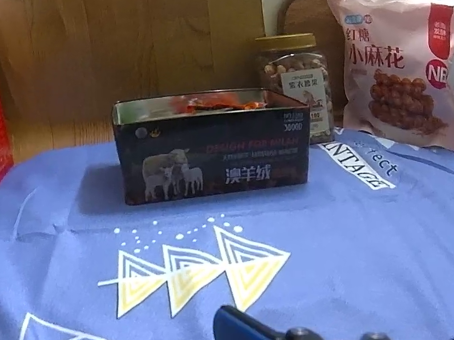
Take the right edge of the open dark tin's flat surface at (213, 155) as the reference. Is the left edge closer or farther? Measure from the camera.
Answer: closer
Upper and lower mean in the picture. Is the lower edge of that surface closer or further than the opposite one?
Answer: further
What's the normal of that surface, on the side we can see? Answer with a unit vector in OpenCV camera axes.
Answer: x=0.30, y=0.35, z=-0.89
